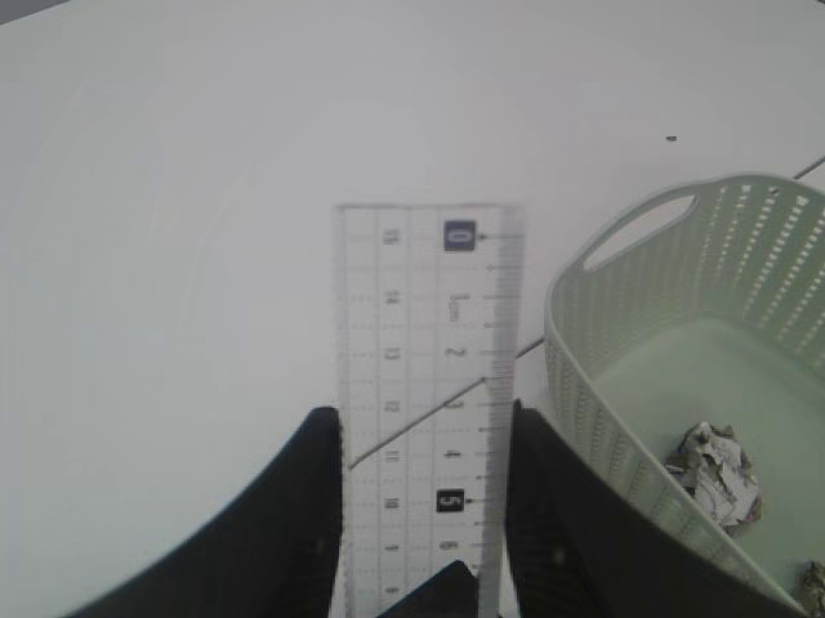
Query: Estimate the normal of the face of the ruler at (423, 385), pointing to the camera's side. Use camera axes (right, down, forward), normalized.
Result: x=0.06, y=0.33, z=-0.94
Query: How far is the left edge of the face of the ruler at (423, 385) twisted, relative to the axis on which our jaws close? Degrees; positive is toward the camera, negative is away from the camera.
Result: 4
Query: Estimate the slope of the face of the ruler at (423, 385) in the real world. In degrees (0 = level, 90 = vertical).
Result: 55°
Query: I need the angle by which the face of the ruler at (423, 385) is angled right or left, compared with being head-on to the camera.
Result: 5° right
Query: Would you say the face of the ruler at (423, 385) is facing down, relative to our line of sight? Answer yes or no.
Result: yes
